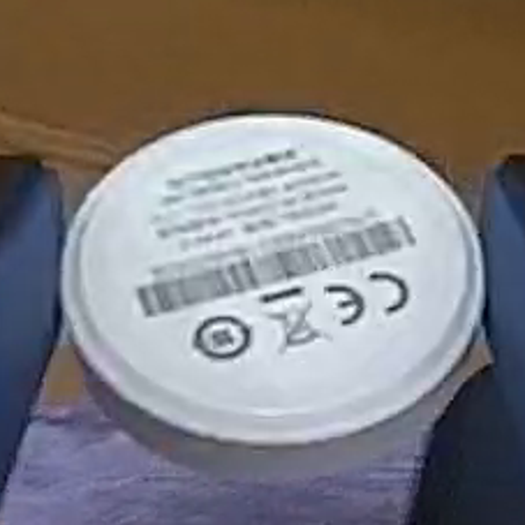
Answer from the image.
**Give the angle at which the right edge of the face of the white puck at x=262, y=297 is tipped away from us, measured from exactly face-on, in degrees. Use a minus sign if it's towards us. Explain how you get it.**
Normal (right, down, forward): [0.02, -0.65, -0.76]
Result: 1

